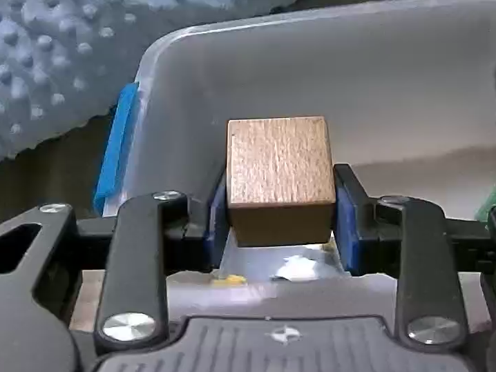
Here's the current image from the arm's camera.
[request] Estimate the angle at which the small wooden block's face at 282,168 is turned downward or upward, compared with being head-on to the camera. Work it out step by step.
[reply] Normal (right, down, forward): [-0.10, -0.53, -0.85]
Result: Up by 34°.
